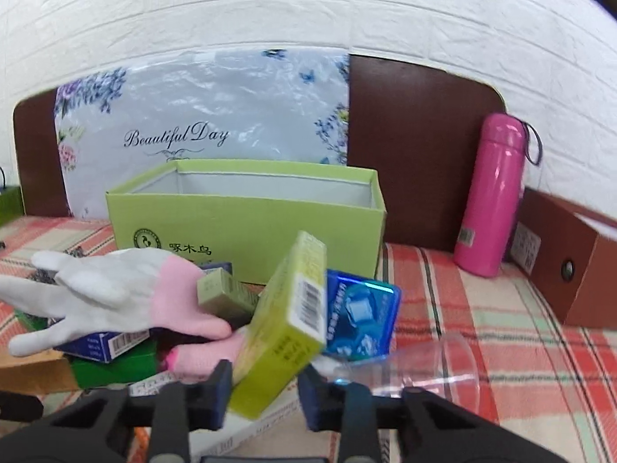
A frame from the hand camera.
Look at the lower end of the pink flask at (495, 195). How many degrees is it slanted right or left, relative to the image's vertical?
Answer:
14 degrees left
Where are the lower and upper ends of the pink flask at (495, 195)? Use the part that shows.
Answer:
(470, 273) and (511, 115)
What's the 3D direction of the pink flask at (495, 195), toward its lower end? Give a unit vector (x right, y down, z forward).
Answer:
[-0.24, 0.95, 0.20]
